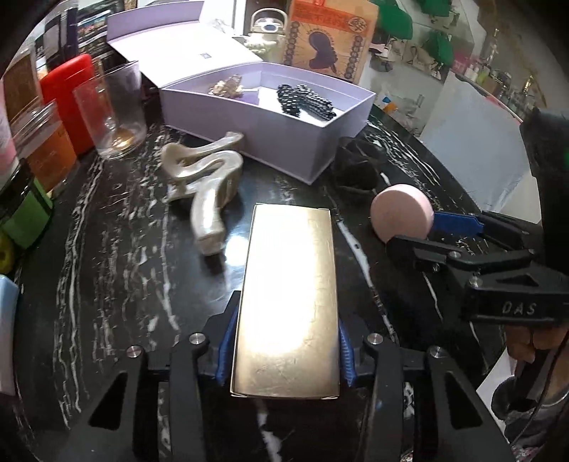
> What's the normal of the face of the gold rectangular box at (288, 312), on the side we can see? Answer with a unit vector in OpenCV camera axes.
x=0.05, y=-0.60, z=-0.80
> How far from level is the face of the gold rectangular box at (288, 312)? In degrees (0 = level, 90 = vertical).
4 degrees
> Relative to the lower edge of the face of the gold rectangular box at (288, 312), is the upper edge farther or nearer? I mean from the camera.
farther
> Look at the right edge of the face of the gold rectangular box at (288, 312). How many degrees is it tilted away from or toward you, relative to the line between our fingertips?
2 degrees away from me
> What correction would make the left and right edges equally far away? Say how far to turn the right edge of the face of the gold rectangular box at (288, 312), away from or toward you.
turn it 4 degrees toward me
